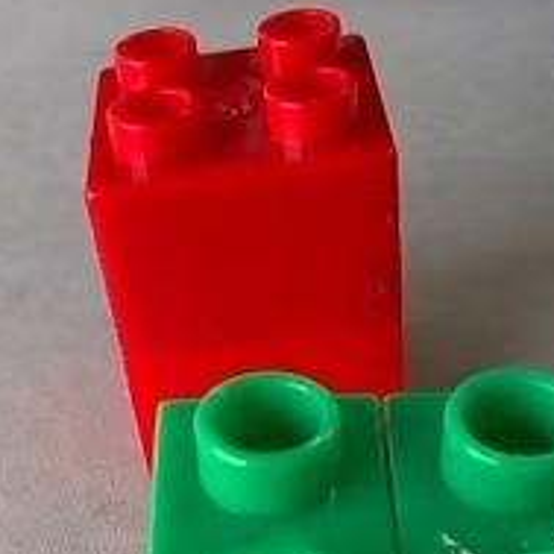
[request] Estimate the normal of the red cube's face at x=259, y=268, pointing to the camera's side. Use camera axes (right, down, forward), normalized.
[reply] x=-0.03, y=0.50, z=-0.86
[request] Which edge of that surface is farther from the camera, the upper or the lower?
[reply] Lower
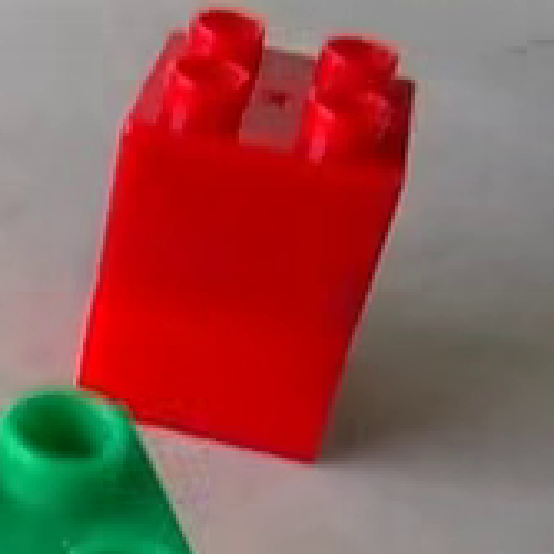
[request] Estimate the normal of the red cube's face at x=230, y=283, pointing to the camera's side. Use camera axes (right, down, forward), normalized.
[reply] x=-0.10, y=0.39, z=-0.92
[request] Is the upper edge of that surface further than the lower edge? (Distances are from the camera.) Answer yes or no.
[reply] No
